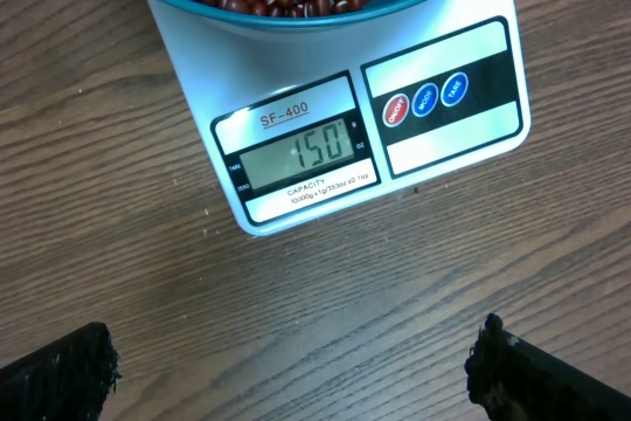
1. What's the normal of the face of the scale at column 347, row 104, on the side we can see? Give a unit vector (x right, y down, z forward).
x=0.09, y=0.29, z=-0.95
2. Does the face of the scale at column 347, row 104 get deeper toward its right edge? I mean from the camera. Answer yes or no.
Yes
